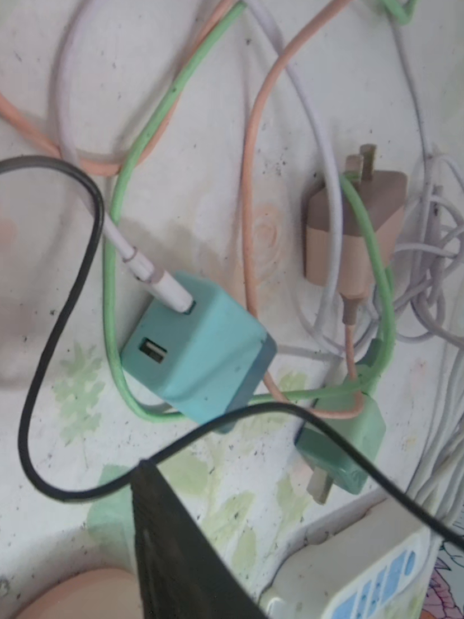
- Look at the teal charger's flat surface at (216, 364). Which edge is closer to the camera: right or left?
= The left edge.
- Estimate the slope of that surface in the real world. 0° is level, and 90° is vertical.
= 6°.
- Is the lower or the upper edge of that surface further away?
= The lower edge.
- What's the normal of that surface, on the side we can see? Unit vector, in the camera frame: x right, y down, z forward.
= [0.75, 0.27, -0.61]
